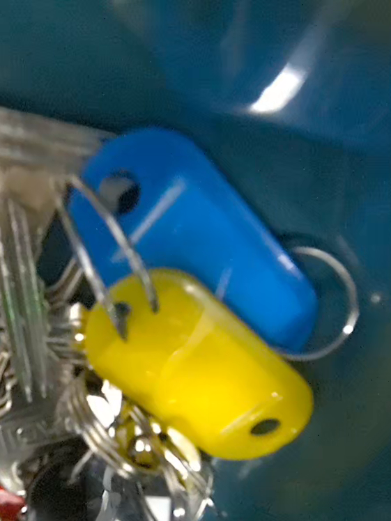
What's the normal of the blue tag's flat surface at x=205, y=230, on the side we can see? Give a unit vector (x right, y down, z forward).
x=0.37, y=0.16, z=-0.92
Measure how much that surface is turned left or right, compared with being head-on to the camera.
23° right
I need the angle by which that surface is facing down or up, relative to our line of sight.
7° down
